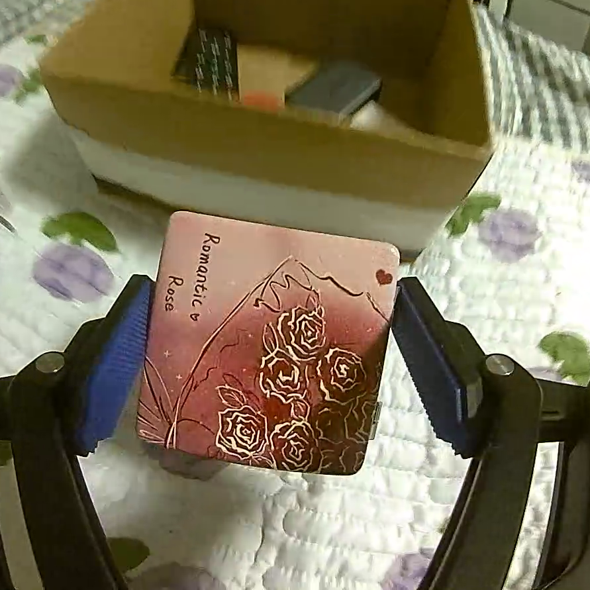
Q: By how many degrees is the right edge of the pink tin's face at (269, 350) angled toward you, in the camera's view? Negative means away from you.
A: 0
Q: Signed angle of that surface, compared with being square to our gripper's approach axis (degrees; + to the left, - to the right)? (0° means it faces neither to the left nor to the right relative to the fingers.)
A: -1
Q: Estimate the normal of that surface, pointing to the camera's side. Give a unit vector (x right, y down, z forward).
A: x=0.06, y=-0.06, z=-1.00
